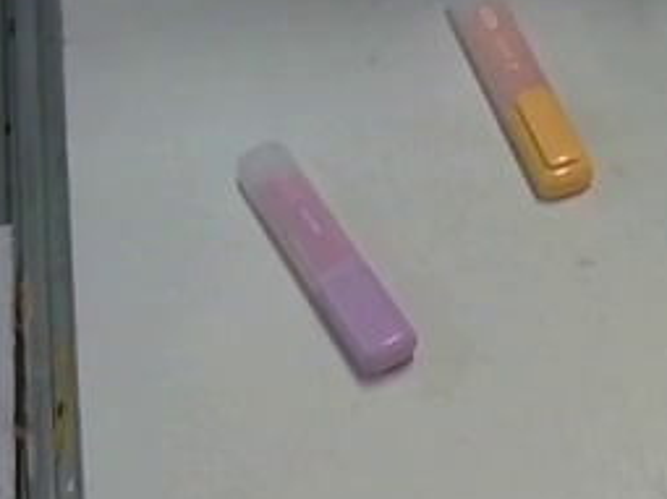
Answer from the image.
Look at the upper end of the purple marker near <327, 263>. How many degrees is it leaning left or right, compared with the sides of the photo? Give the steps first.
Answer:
Ends: upper <250, 150>; lower <398, 367>
Result: left by 34 deg
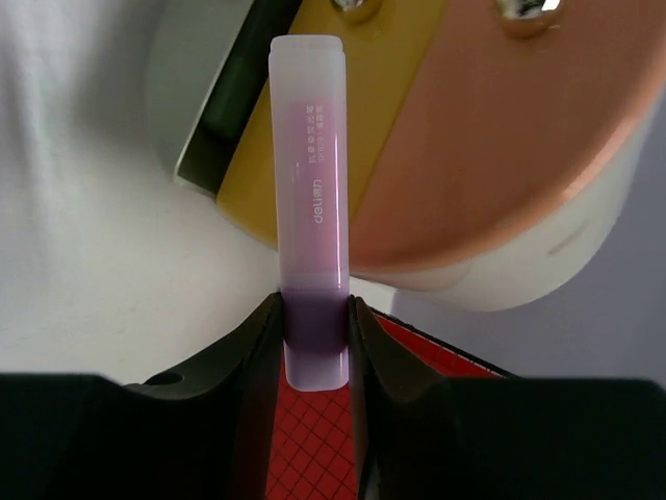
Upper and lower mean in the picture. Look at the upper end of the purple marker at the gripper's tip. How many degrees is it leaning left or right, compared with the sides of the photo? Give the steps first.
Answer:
Ends: upper <305, 35>; lower <317, 389>
Result: left by 2 deg
